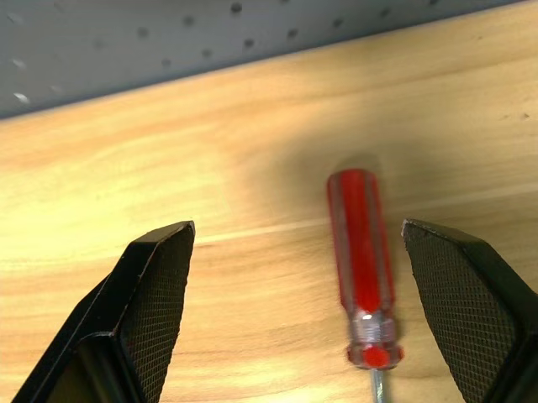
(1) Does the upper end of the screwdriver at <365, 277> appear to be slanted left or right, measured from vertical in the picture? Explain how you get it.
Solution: Ends: upper <349, 169>; lower <383, 402>
Result: left
